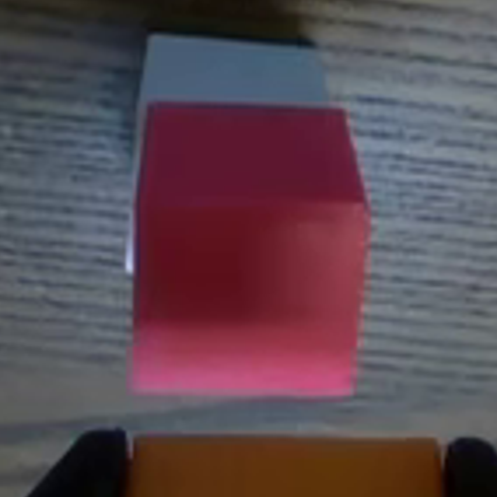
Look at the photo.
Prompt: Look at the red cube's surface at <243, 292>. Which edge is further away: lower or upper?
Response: lower

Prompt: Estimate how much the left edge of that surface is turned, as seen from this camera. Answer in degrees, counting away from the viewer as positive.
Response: -3

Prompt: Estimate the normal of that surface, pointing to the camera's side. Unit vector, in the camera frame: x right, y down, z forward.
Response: [0.04, 0.43, -0.90]

